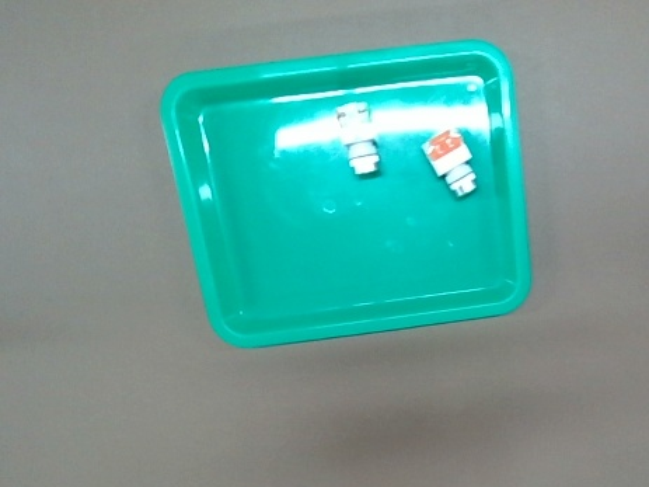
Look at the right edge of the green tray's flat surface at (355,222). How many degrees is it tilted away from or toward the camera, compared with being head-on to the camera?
toward by 6°
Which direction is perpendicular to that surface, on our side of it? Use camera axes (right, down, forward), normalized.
[-0.16, 0.06, -0.99]
